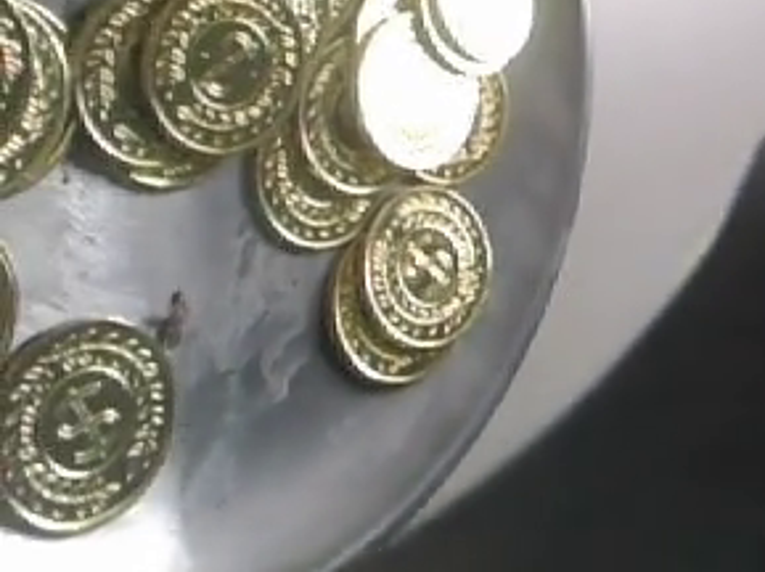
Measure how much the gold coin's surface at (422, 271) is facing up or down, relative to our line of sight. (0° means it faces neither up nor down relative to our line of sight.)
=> 5 degrees up.
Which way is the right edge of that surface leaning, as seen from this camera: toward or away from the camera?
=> Away.
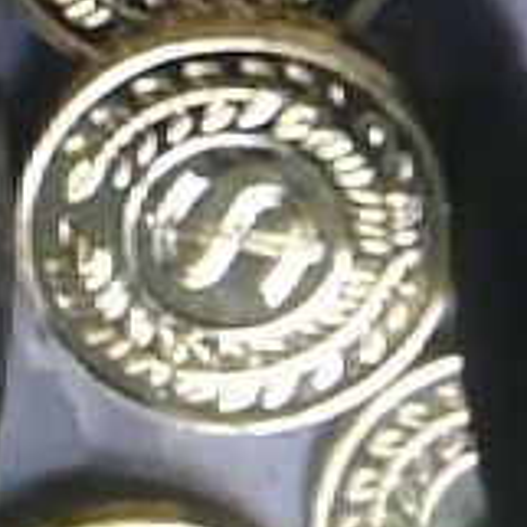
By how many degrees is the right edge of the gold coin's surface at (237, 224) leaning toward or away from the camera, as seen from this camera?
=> 2 degrees away.
